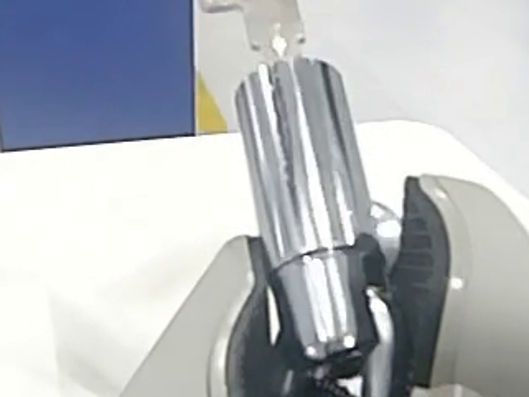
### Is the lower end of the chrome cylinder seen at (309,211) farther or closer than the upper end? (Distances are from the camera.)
Closer.

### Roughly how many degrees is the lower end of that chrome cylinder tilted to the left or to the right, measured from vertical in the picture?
10 deg to the right.

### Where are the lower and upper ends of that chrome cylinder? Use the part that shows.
(337,362) and (282,59)

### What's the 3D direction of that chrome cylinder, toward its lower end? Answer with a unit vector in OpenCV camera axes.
(0.14, 0.90, -0.41)

